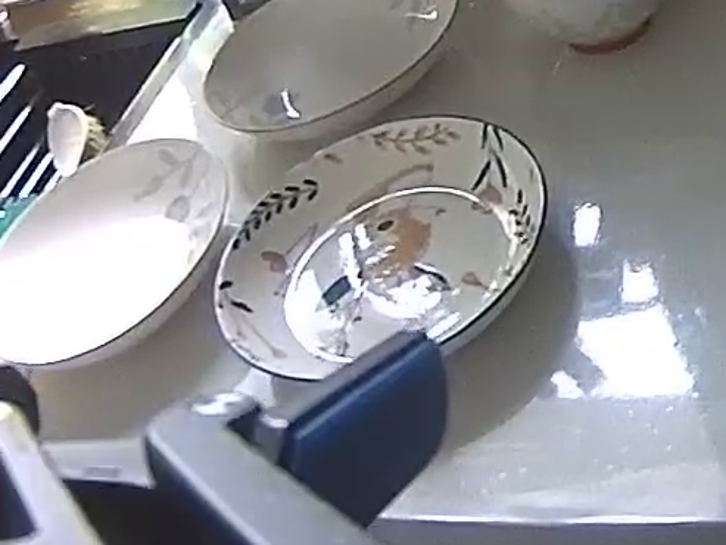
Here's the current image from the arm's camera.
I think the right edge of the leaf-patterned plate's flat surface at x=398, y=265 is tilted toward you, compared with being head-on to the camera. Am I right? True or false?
True.

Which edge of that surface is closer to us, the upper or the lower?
Lower.

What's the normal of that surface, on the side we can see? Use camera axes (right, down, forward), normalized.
(-0.41, -0.66, -0.63)

